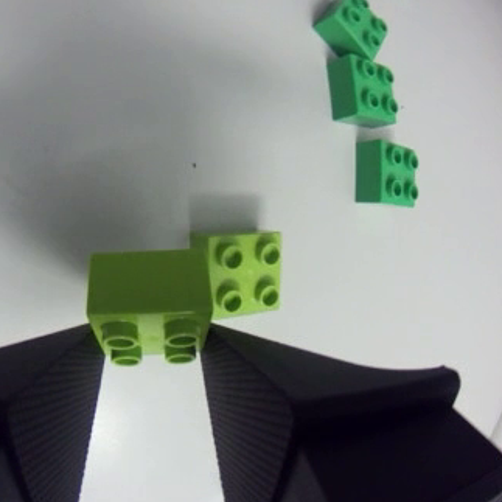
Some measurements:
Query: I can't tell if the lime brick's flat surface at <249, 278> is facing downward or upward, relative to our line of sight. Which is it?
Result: Downward.
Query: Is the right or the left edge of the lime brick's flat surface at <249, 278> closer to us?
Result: The left edge.
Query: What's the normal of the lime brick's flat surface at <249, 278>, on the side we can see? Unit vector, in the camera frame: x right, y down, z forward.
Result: [0.45, 0.13, -0.88]
